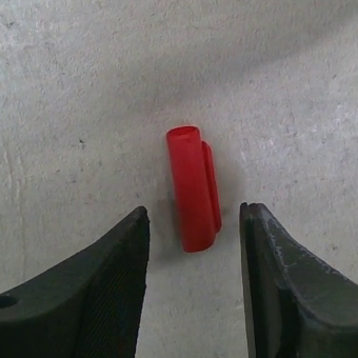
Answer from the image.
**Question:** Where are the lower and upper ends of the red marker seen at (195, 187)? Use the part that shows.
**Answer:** (206, 250) and (185, 125)

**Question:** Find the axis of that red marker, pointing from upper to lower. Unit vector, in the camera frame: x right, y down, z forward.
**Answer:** (0.17, 0.92, 0.34)

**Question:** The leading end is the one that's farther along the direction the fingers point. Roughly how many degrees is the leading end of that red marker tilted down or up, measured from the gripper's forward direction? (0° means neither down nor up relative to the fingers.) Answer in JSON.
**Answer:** {"direction": "up", "degrees": 58}

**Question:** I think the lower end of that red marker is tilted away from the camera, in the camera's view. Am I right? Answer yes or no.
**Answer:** yes

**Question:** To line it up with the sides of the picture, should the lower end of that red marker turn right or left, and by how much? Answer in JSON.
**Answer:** {"turn": "left", "degrees": 10}

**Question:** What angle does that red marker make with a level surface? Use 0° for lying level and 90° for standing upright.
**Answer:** 1°

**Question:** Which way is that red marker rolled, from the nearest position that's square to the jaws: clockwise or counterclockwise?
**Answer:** counterclockwise

